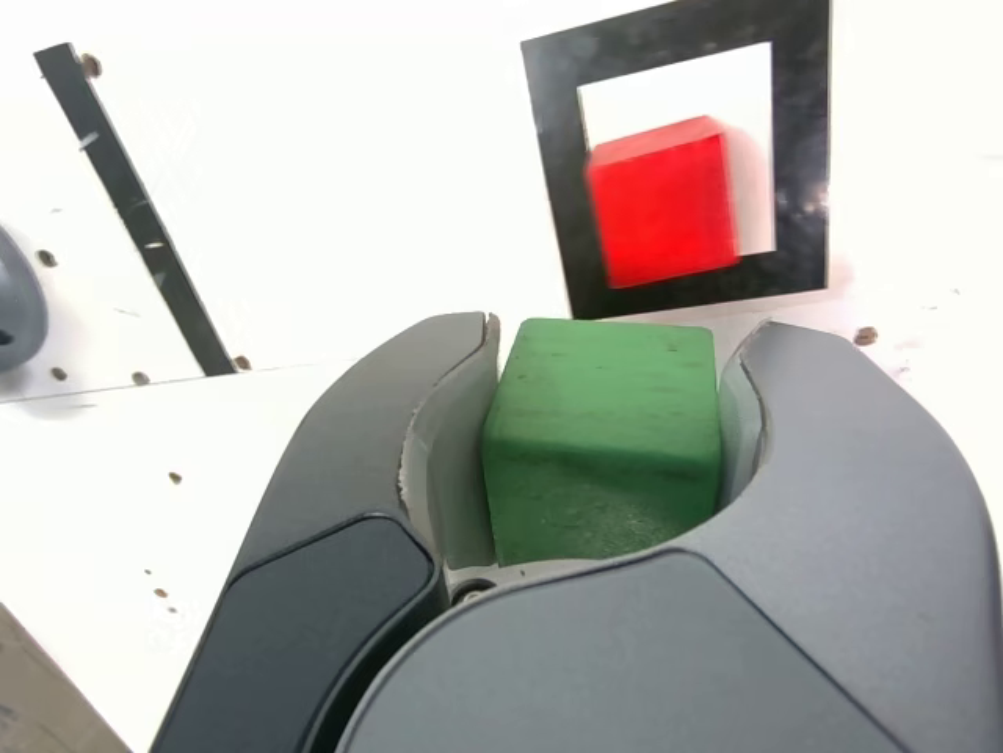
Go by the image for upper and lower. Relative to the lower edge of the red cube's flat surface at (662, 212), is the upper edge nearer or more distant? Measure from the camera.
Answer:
Nearer.
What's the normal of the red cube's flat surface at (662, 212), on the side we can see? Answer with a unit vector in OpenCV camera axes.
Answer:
[-0.20, 0.51, -0.84]
